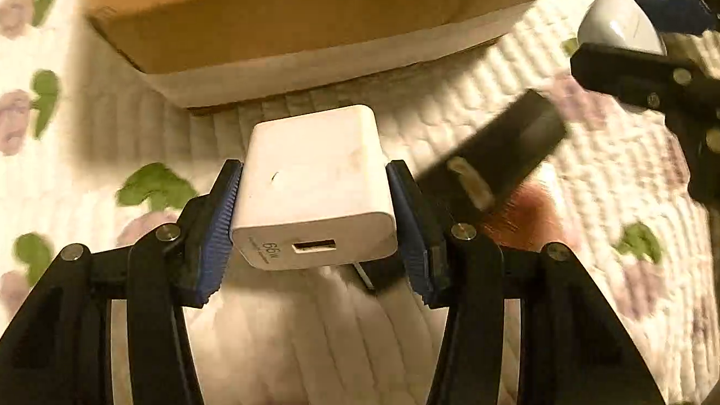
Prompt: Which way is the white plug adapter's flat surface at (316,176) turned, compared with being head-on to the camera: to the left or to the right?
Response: Left

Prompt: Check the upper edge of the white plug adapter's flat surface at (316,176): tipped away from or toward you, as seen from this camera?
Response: Away

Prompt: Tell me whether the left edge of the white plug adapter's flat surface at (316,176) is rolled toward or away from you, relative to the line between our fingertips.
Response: Away

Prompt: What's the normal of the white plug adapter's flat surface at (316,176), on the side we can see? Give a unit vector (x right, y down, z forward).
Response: [-0.10, -0.53, -0.84]

